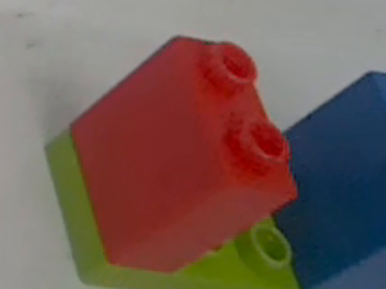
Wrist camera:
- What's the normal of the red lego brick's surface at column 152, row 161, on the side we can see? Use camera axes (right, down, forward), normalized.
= (-0.76, -0.06, -0.65)
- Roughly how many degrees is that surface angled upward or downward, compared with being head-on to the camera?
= 5 deg up
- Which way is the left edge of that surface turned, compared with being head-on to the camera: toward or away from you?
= away
